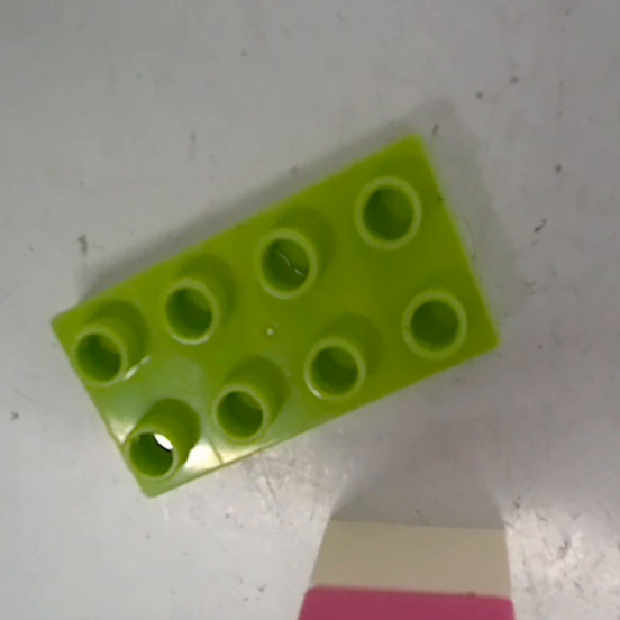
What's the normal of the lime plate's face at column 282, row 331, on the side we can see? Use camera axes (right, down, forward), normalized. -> [-0.20, 0.19, -0.96]
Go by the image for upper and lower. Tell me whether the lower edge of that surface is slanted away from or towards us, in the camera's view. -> away
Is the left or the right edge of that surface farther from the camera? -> left
